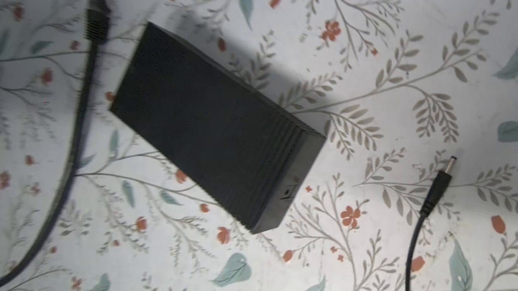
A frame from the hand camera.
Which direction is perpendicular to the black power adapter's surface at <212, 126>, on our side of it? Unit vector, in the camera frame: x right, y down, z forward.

x=-0.57, y=-0.07, z=-0.82

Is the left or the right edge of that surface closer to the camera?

Right

